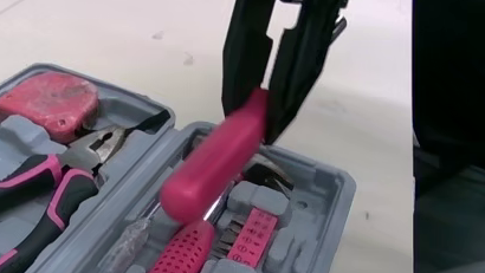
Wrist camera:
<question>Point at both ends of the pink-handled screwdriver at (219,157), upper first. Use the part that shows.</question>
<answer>(272,95) and (168,216)</answer>
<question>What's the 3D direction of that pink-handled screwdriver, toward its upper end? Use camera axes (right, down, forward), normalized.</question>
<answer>[0.44, -0.50, 0.75]</answer>
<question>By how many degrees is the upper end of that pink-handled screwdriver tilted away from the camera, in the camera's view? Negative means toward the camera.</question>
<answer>46</answer>
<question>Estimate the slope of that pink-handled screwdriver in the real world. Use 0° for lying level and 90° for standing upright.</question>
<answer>4 degrees</answer>
